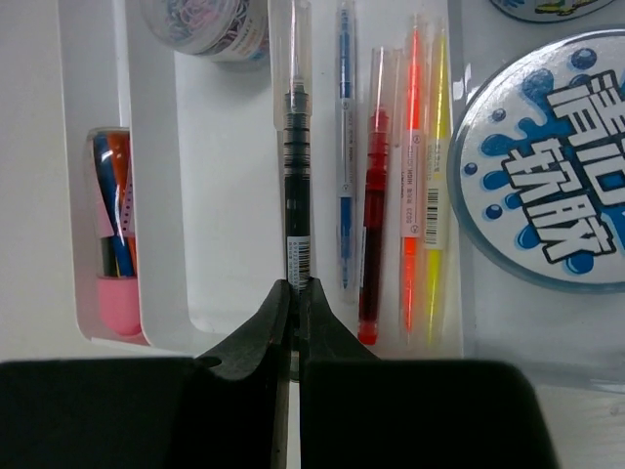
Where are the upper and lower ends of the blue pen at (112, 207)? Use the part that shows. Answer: (97, 133) and (126, 277)
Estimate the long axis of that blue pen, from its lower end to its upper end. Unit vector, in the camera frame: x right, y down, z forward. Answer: (-0.14, -0.98, -0.11)
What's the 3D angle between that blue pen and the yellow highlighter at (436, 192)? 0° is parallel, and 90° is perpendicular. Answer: 9 degrees
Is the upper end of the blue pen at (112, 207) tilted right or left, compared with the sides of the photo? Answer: left
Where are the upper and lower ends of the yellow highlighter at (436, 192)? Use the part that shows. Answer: (439, 22) and (432, 349)
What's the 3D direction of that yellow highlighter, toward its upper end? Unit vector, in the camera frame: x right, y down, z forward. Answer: (0.01, -1.00, -0.05)
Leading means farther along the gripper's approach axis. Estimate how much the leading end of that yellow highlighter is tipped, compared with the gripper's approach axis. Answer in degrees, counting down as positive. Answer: -43
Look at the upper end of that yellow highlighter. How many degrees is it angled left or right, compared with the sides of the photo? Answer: 1 degree right
